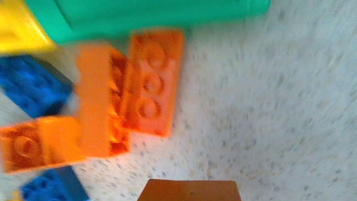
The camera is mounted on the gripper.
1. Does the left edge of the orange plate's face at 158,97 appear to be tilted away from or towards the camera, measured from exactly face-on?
Away from the camera
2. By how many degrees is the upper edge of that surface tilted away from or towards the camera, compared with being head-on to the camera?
7° away from the camera
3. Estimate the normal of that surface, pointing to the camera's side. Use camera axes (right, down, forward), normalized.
(-0.14, -0.10, -0.99)
